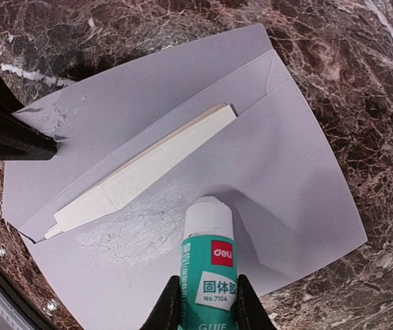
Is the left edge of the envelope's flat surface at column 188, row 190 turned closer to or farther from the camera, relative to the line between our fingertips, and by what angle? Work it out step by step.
Normal (right, down, forward): (-0.20, 0.16, -0.97)
Line between the fingertips: (1.00, -0.01, -0.05)
Result: farther from the camera by 9 degrees

